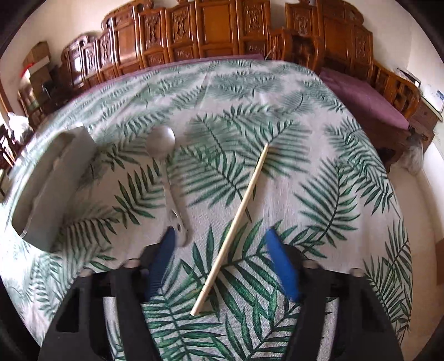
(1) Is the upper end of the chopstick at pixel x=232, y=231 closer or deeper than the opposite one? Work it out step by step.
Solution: Ends: upper x=267, y=143; lower x=192, y=315
Axis, lower to upper (right, down, forward): [0.40, -0.75, 0.53]
Result: Deeper.
